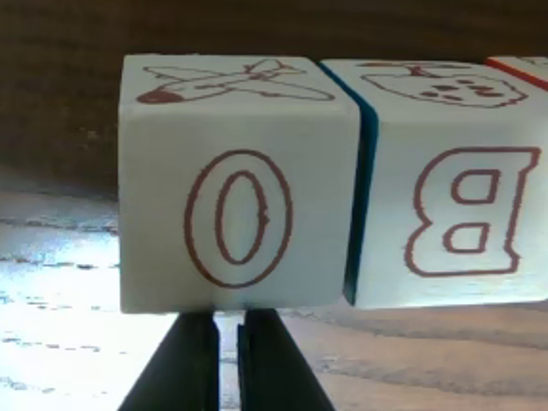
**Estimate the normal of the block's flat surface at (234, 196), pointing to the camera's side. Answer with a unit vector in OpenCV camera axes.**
[0.16, 0.44, -0.89]

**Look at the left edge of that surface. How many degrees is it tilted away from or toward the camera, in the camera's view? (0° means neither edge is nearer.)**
6 degrees toward

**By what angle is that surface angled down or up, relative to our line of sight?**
25 degrees down

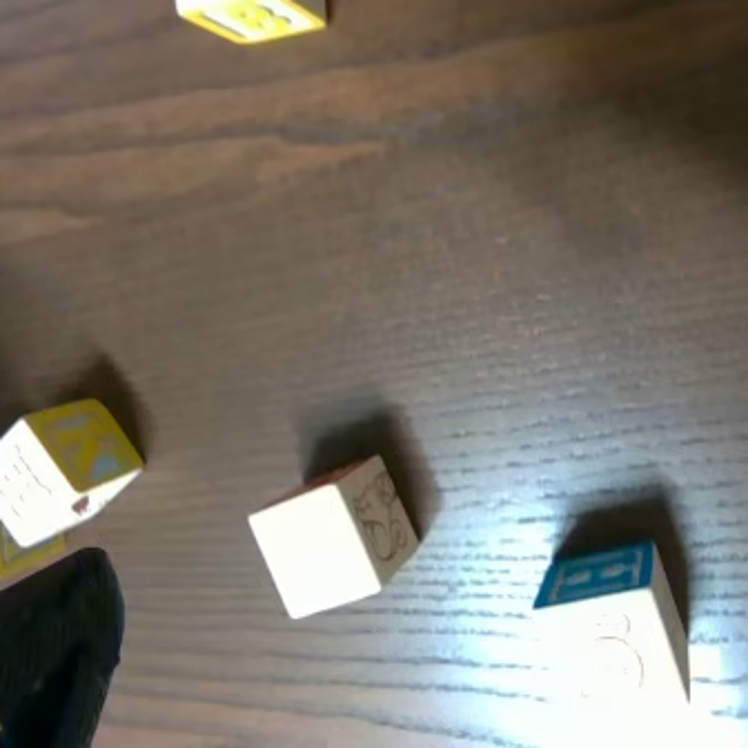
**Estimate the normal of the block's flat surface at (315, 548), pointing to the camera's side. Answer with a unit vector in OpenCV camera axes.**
[-0.41, 0.13, -0.90]

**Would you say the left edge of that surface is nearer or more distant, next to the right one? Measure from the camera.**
more distant

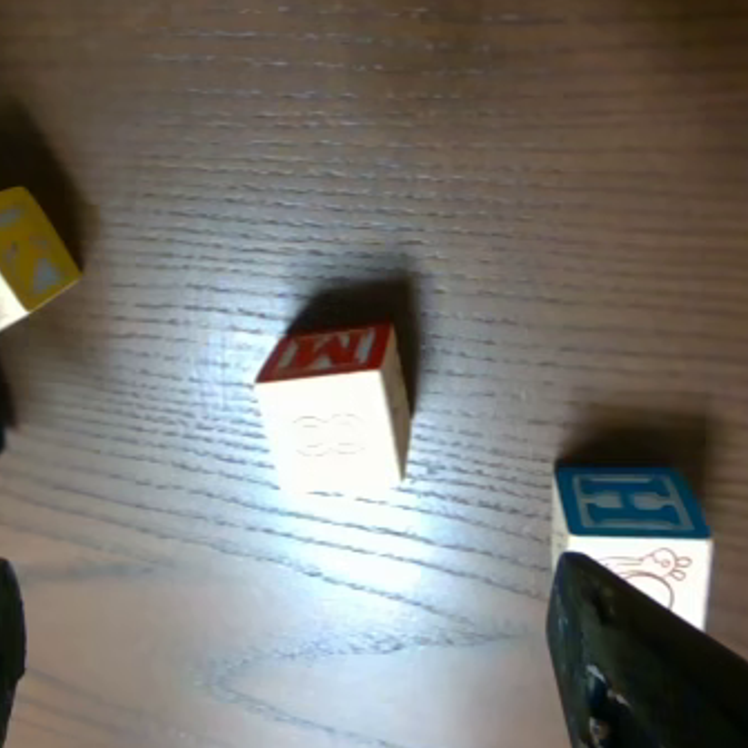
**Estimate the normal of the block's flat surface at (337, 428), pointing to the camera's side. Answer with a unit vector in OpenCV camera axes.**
[-0.09, 0.40, -0.91]

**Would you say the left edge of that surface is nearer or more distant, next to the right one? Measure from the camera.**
more distant

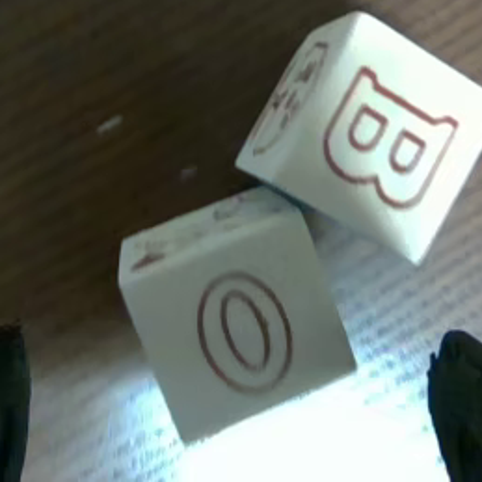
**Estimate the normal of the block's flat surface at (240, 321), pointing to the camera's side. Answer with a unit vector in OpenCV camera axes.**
[0.14, 0.19, -0.97]

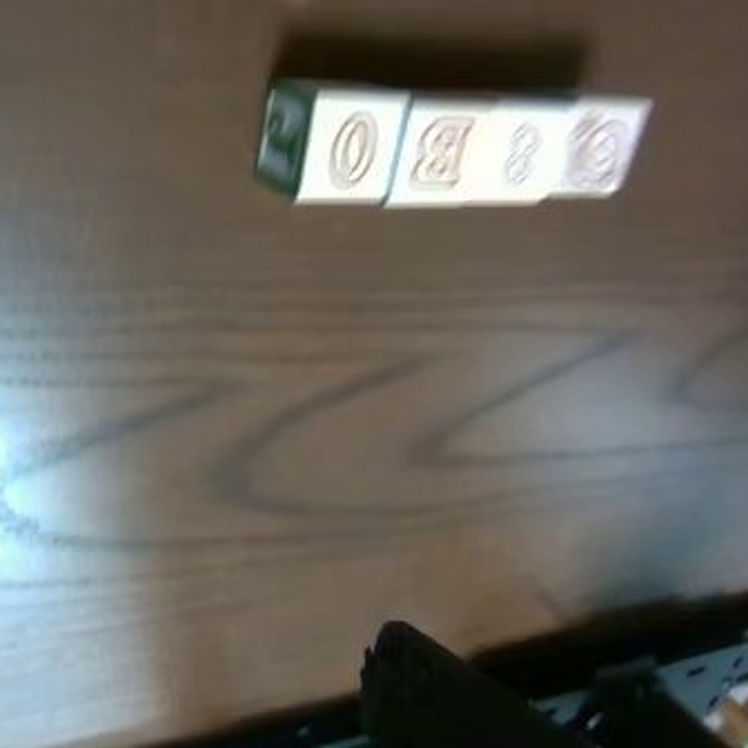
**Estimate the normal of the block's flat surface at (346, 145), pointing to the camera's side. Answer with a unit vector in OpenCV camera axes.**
[0.55, 0.44, -0.71]

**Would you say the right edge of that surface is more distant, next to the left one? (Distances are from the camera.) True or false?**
true

